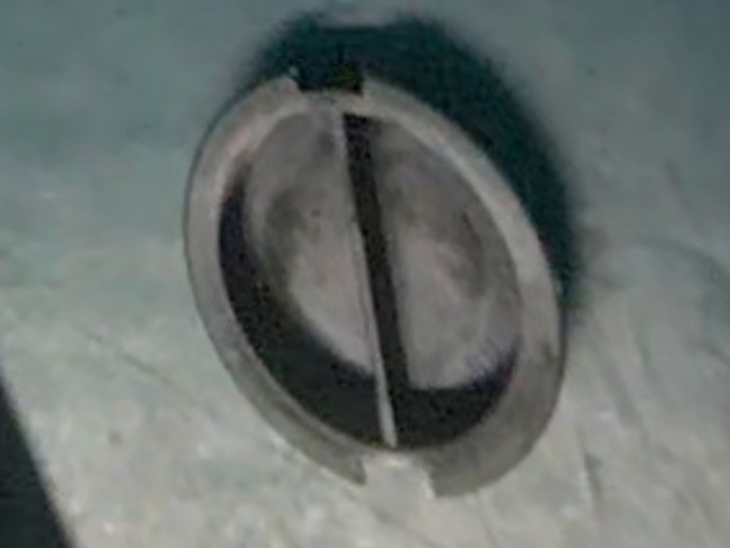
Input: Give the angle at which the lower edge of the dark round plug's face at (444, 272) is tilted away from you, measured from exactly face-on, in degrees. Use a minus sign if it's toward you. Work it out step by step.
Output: Normal (right, down, forward): (-0.24, 0.30, -0.92)
Result: 18
